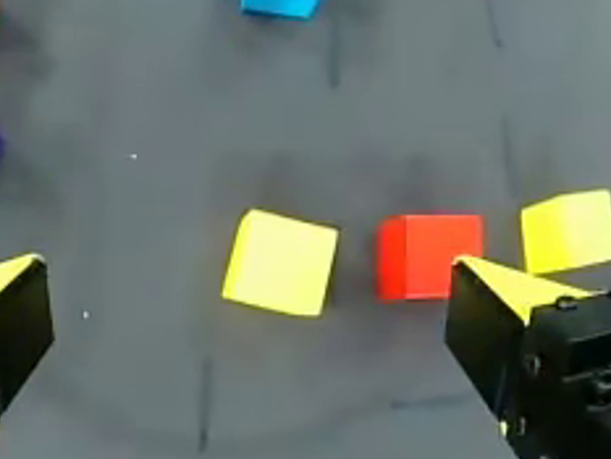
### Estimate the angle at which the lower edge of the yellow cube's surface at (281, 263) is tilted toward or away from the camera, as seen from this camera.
toward the camera by 3°

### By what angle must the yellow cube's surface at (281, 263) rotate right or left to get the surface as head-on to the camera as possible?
turn it left by 10°

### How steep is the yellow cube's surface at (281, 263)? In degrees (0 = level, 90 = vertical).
1°

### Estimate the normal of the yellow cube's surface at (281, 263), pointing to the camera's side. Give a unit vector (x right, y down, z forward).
[0.21, -0.11, -0.97]

